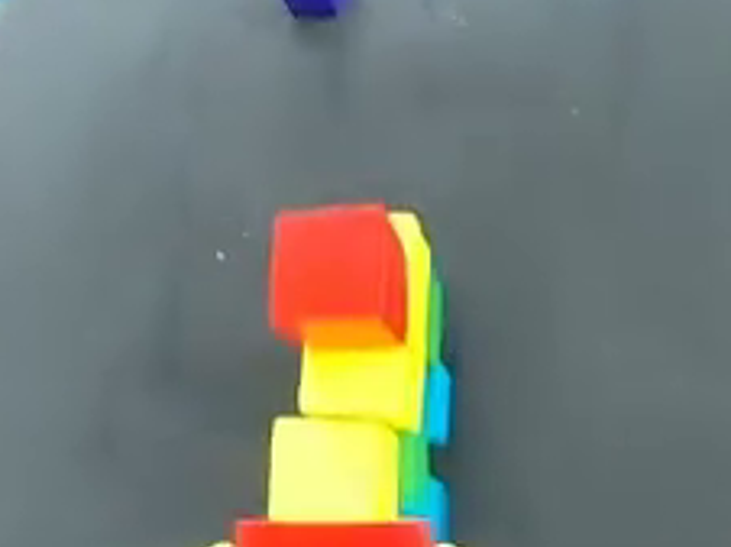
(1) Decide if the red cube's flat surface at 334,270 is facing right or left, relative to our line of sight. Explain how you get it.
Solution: Normal (right, down, forward): x=-0.22, y=-0.30, z=-0.93
Result: Left
